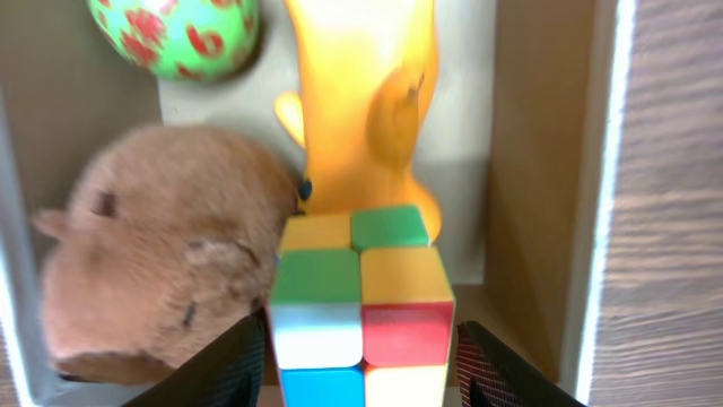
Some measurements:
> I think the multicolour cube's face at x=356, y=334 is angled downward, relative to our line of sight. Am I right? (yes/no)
Yes.
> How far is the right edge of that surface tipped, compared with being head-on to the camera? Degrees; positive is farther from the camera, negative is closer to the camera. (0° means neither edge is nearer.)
-1
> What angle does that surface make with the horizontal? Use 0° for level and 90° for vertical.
8°.
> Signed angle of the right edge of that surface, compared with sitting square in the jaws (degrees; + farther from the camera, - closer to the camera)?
0
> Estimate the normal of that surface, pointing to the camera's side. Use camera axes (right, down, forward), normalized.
[-0.01, 0.33, -0.94]
